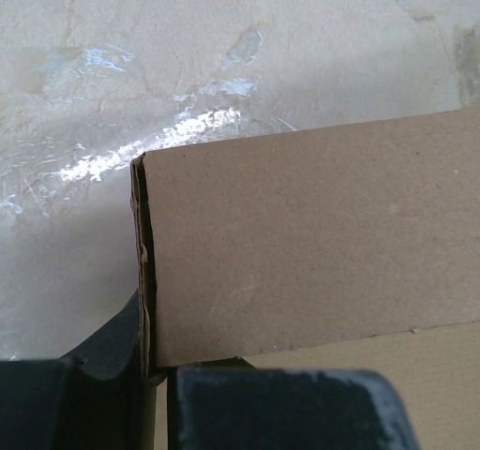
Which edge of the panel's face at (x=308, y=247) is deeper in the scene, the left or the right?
Right

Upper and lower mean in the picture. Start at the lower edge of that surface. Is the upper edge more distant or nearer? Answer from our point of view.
More distant

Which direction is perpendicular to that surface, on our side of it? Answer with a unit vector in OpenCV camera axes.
(0.13, -0.30, -0.95)

